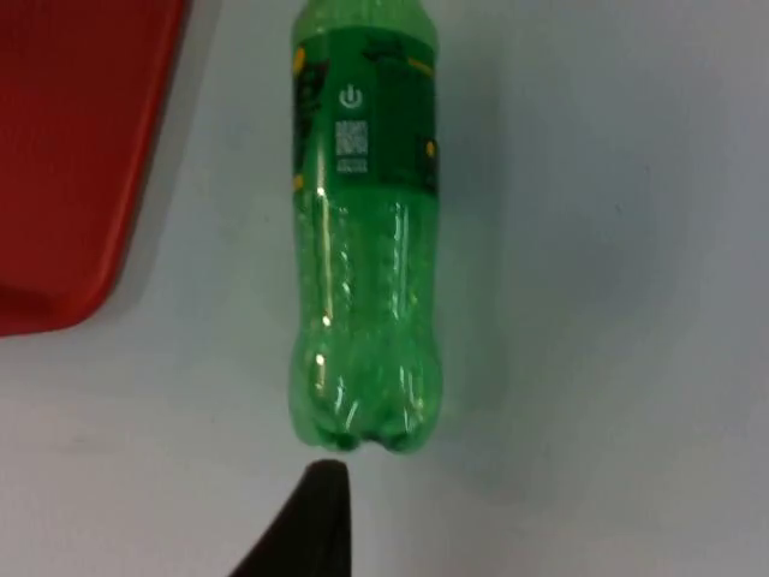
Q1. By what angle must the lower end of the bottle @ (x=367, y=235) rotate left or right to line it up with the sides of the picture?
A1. turn it right by 1°

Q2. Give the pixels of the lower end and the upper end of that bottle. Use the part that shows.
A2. (x=363, y=452) and (x=371, y=0)

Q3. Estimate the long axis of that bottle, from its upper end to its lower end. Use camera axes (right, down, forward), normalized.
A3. x=-0.02, y=1.00, z=0.02

